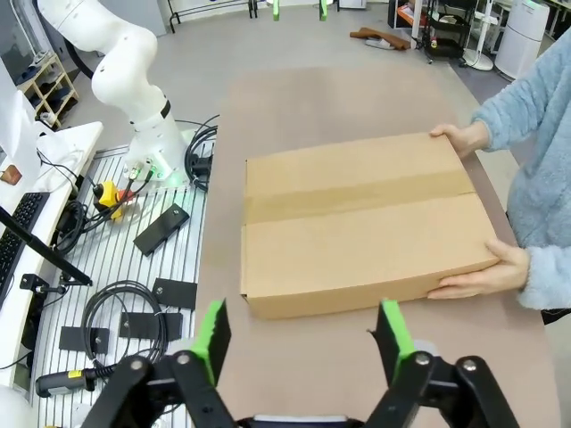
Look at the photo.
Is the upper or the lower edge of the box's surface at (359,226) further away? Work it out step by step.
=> Normal (right, down, forward): [-0.11, -0.57, -0.81]
Result: Upper.
